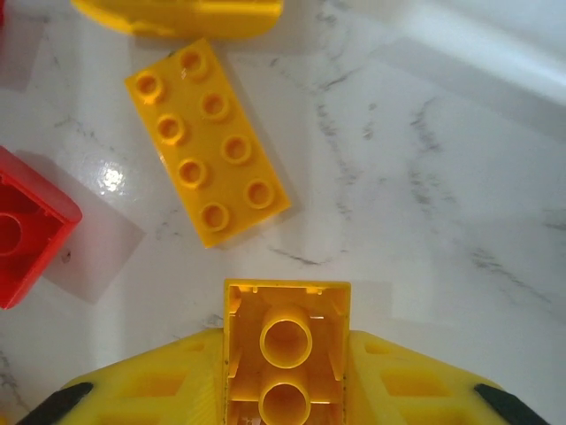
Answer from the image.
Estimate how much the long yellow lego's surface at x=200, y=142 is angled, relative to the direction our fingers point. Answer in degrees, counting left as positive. 2
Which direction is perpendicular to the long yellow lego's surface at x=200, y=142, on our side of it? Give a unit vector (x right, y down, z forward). x=-0.04, y=-0.02, z=-1.00
